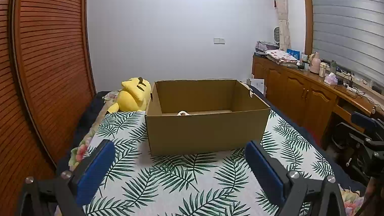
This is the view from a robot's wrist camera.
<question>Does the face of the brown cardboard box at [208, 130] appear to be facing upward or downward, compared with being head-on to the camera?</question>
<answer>down</answer>
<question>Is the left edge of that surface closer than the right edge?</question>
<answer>yes</answer>
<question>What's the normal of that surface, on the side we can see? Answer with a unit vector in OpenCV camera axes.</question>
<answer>x=0.14, y=0.51, z=-0.85</answer>
